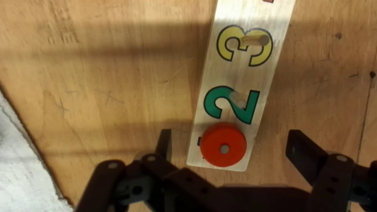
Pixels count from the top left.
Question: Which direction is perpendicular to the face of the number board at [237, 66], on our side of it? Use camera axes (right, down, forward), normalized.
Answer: x=-0.02, y=0.30, z=-0.95

